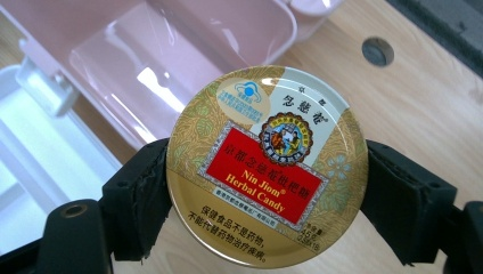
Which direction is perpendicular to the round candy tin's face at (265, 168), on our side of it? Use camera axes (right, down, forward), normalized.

[0.03, 0.00, -1.00]

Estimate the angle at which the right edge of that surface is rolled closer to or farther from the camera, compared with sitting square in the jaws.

1° farther

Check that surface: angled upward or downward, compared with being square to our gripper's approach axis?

up

